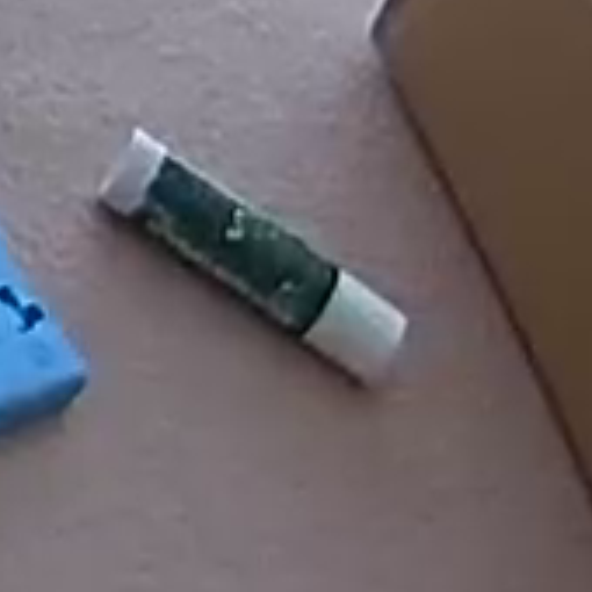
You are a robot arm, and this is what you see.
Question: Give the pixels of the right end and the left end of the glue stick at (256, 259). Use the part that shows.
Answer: (397, 357) and (111, 164)

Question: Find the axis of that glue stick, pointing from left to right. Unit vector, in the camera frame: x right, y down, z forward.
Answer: x=0.82, y=0.51, z=0.24

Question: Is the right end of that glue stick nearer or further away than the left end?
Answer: further away

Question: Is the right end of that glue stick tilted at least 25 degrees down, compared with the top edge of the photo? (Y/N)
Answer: Y

